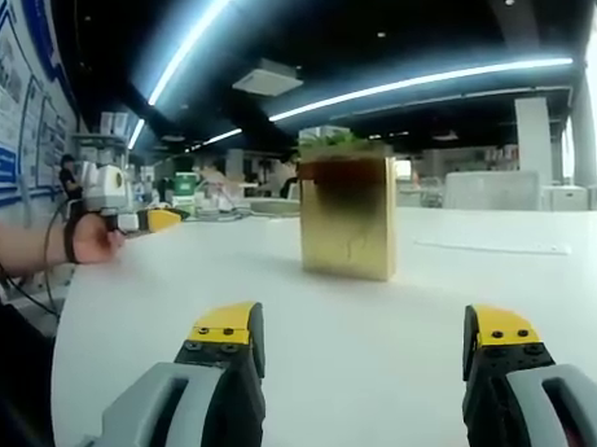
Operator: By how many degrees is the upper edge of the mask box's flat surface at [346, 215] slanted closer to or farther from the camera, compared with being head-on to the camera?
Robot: closer to the camera by 9 degrees
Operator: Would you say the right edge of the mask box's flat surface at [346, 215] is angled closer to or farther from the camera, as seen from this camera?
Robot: closer to the camera
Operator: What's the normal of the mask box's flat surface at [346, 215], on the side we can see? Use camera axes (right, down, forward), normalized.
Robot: [-0.57, 0.16, -0.81]
